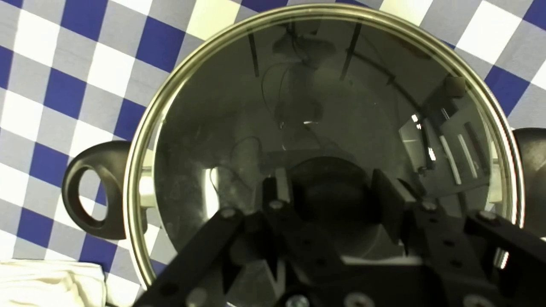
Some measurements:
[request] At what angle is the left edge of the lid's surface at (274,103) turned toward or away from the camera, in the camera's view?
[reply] 0 degrees
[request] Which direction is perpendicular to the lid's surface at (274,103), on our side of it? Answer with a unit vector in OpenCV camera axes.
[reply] (0.00, 0.03, -1.00)
